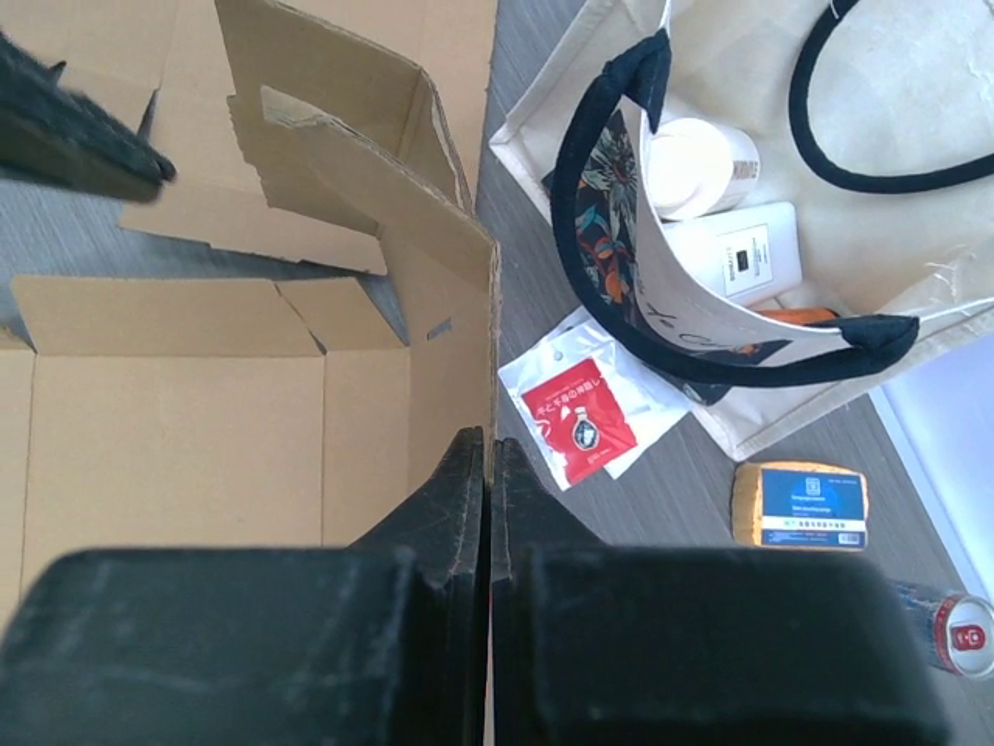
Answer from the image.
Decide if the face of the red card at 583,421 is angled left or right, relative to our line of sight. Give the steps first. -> Normal (right, down, forward): (0.19, -0.09, -0.98)
Result: Right
